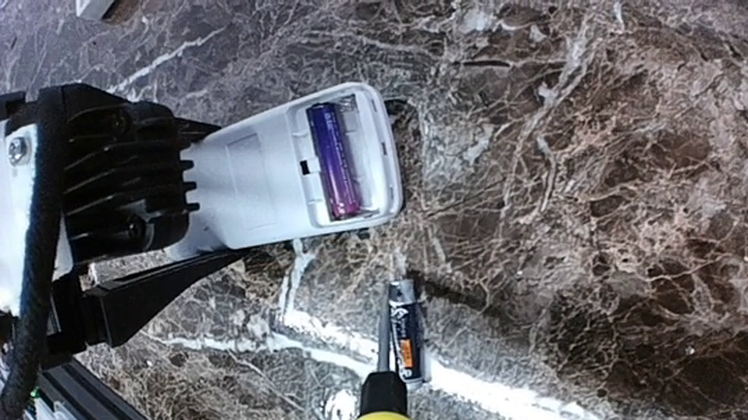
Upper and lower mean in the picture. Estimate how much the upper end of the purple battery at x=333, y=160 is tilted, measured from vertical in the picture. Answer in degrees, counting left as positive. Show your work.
Ends: upper x=321, y=104; lower x=346, y=216
Result: 13
